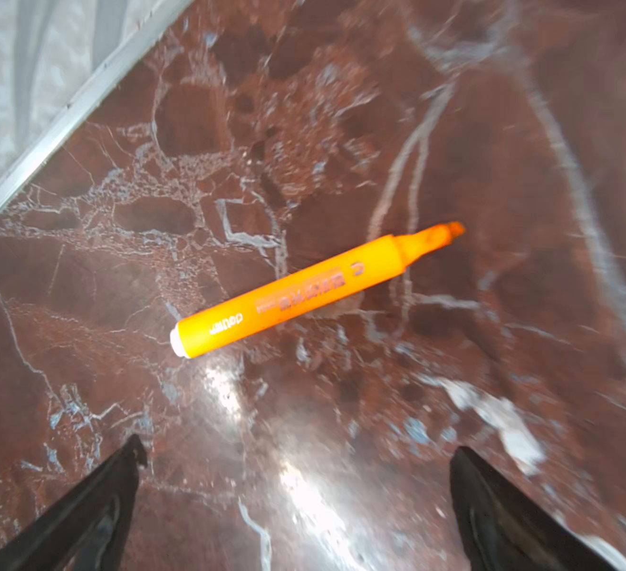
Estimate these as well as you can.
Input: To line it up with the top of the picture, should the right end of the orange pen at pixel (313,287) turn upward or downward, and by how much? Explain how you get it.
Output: Ends: right (462,223); left (172,348)
Result: Turn it down by 23°.
